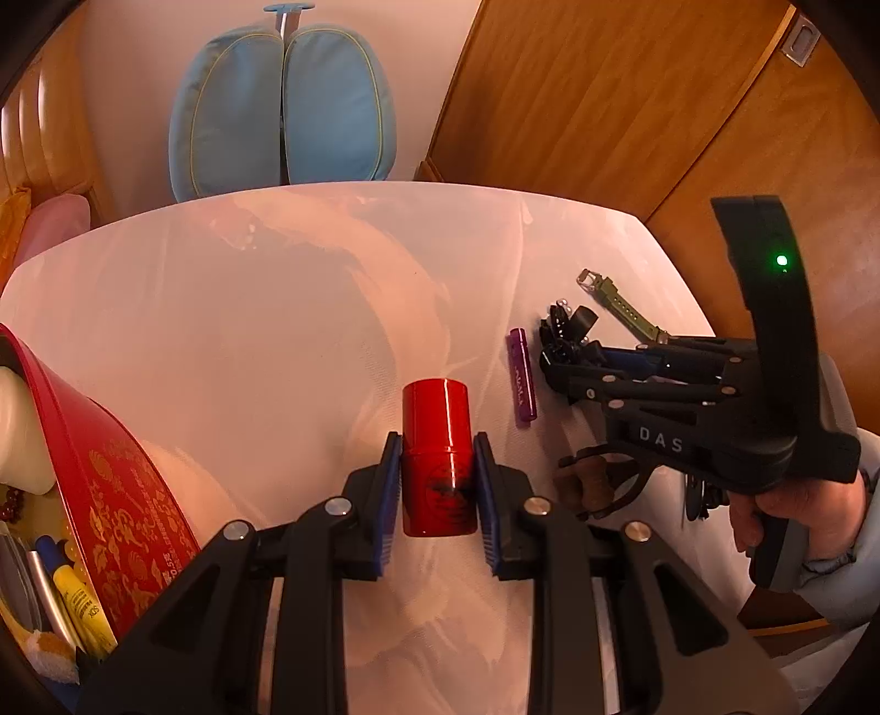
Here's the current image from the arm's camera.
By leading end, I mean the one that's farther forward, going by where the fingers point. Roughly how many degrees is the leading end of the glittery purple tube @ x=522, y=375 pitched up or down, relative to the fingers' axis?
up by 48 degrees

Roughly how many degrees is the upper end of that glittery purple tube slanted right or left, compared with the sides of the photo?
left by 6 degrees

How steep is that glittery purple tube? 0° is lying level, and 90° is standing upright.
2 degrees

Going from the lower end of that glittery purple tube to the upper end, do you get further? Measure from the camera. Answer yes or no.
yes

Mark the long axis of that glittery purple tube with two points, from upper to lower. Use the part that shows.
x=516, y=328 and x=526, y=422

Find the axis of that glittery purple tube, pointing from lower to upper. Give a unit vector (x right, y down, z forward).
[0.00, -0.89, 0.45]

